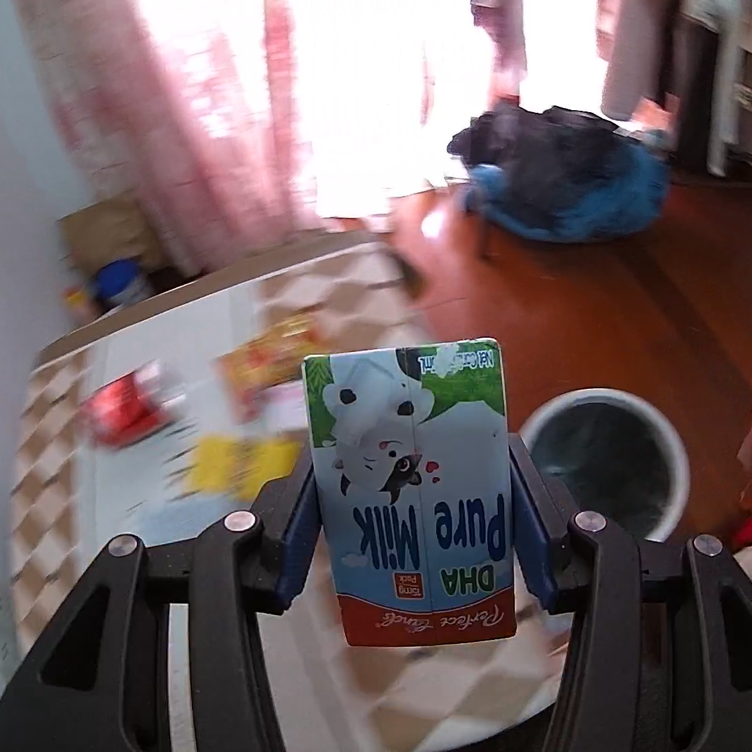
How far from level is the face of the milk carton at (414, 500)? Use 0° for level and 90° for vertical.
29 degrees.
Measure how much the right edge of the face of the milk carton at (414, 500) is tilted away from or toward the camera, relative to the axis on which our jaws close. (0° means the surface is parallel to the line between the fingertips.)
5 degrees toward.
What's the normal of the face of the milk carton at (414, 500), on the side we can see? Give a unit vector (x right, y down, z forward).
x=-0.17, y=-0.03, z=-0.99
